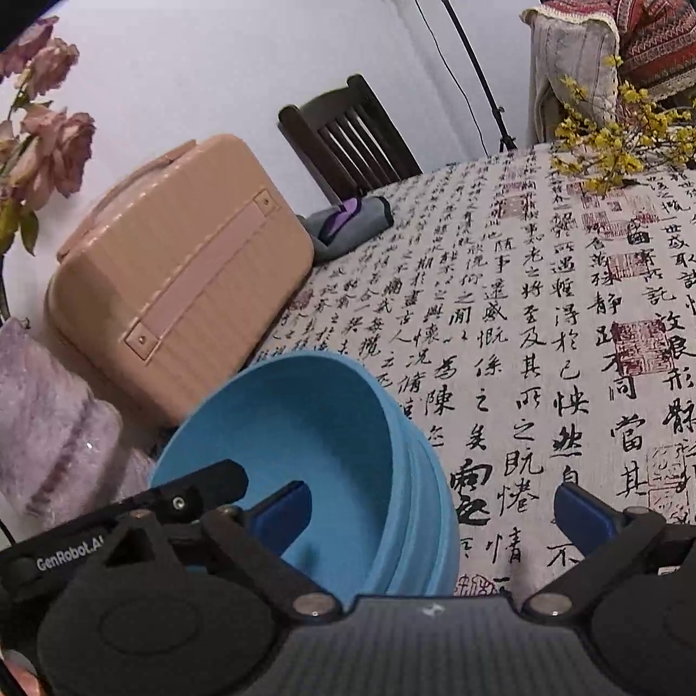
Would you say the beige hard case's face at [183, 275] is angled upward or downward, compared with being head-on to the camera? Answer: Upward
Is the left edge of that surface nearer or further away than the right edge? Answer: Nearer
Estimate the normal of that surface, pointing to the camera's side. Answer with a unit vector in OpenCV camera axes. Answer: x=0.75, y=-0.07, z=-0.65
